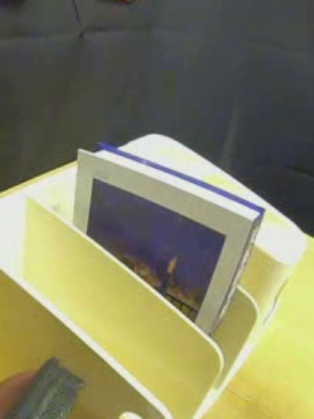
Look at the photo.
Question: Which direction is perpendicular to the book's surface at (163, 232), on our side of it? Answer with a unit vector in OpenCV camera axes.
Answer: (-0.50, 0.31, -0.81)

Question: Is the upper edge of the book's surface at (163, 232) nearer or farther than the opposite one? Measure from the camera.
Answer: Nearer

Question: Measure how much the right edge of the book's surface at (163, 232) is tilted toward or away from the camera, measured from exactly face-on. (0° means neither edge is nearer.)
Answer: Toward by 32°

